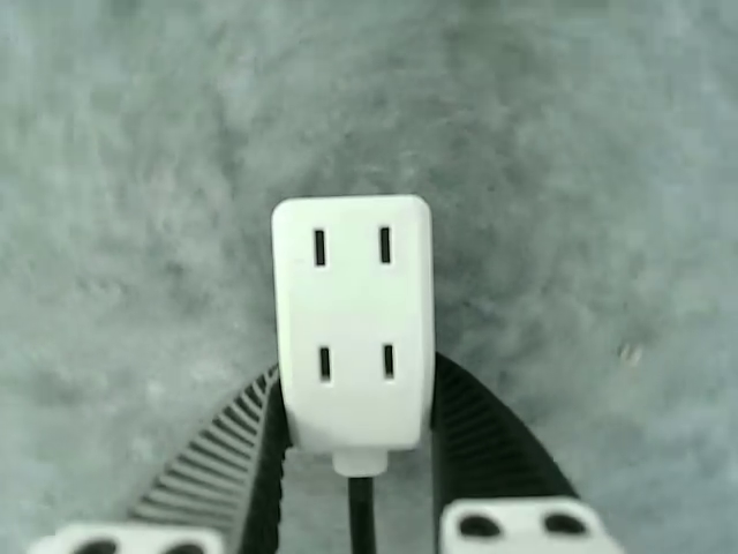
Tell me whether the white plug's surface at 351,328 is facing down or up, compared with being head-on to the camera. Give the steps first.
Normal (right, down, forward): x=-0.03, y=0.22, z=-0.98
Result: down

